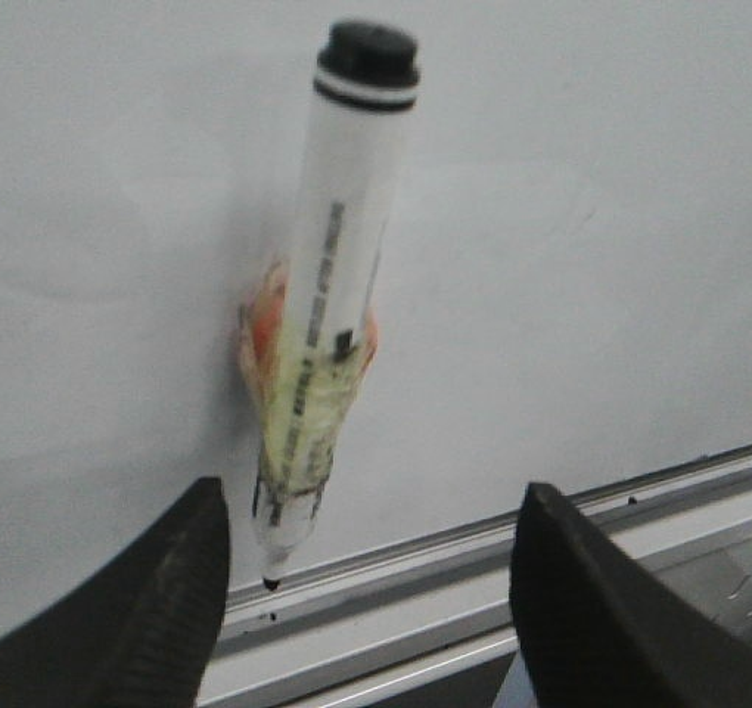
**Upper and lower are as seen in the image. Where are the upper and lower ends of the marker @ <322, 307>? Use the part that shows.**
<371, 23> and <272, 588>

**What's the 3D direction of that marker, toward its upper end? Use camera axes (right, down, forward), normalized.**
x=0.18, y=-0.77, z=-0.62

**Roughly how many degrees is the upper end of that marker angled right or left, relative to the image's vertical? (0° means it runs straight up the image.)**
right by 10 degrees

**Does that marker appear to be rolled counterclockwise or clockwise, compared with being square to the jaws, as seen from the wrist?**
clockwise

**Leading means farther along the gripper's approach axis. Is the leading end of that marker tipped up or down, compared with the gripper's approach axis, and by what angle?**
down by 74 degrees

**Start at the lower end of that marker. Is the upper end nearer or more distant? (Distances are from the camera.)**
nearer

